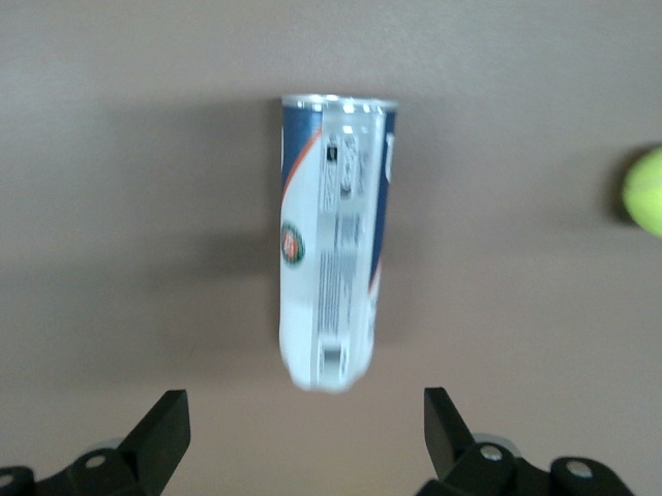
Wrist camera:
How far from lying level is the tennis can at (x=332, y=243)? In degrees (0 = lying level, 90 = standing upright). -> 1°
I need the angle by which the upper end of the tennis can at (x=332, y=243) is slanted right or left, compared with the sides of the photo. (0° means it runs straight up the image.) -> right by 4°
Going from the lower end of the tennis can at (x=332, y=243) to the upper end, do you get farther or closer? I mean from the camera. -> closer
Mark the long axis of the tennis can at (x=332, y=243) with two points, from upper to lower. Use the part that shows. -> (x=342, y=95) and (x=323, y=391)
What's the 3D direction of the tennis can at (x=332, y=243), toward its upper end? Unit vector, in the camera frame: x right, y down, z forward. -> (0.06, -0.94, -0.35)
